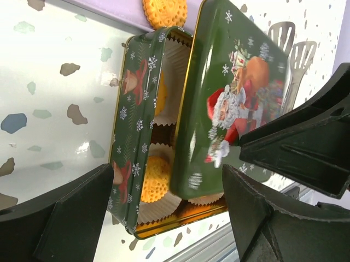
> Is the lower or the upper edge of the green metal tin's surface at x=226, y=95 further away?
the lower edge
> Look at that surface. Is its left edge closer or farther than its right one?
closer
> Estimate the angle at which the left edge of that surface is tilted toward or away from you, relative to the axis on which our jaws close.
42° toward me
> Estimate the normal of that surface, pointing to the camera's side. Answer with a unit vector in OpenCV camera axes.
[0.67, 0.18, -0.72]
